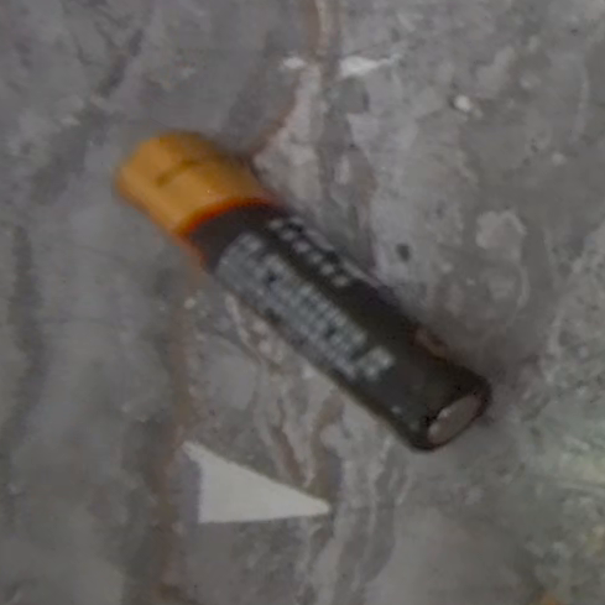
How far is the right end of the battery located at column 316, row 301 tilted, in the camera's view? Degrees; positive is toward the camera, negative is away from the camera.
33
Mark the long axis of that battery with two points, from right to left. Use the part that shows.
column 457, row 434 and column 146, row 140
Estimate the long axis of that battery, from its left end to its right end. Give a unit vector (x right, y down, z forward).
[0.55, 0.64, -0.54]
